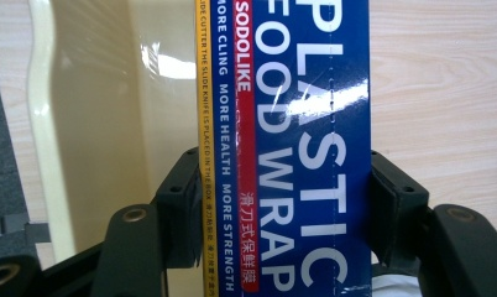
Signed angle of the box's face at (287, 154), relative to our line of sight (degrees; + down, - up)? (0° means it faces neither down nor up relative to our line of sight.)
2
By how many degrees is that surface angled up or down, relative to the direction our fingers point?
up by 17 deg
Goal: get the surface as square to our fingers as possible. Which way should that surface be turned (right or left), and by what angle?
turn it left by 4 deg
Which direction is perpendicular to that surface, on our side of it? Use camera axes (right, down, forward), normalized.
x=0.05, y=0.02, z=-1.00
